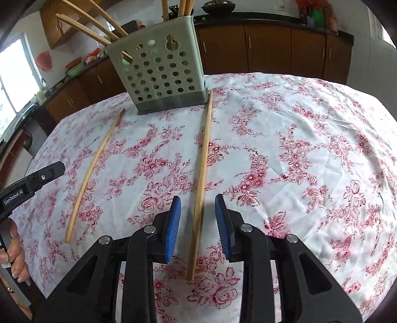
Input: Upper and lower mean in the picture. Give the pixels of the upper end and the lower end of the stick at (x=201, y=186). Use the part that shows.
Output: (x=211, y=91) and (x=189, y=281)
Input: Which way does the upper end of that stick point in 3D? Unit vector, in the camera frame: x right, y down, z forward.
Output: x=0.11, y=-0.80, z=0.59
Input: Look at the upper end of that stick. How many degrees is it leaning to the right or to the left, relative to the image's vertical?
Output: 6° to the right
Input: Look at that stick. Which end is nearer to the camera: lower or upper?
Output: the lower end
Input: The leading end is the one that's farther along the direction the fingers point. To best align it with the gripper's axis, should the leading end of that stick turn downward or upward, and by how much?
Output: turn it 39° downward
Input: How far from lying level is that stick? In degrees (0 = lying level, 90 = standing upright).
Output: 1°
